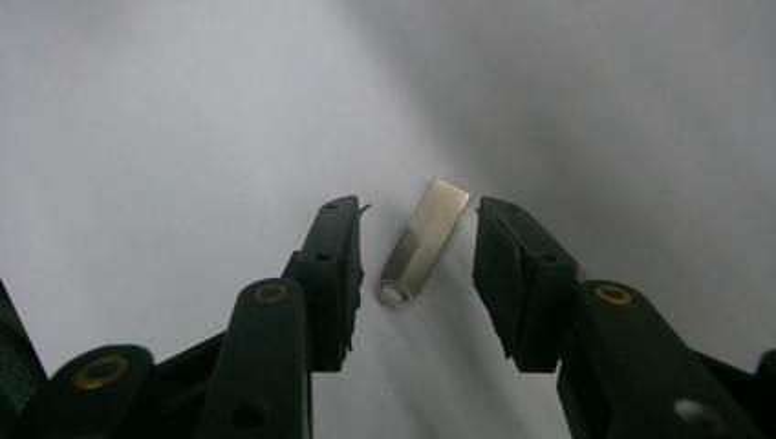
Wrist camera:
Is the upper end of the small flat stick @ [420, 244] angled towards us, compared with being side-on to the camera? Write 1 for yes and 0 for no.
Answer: 0
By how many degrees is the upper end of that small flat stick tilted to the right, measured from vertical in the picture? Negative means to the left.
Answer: 29
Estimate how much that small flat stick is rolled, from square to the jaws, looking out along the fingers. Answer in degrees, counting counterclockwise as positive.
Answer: -32
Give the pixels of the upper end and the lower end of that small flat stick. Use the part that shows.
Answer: [452, 185] and [387, 304]
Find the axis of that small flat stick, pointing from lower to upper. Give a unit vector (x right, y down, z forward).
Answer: x=0.49, y=-0.86, z=0.16
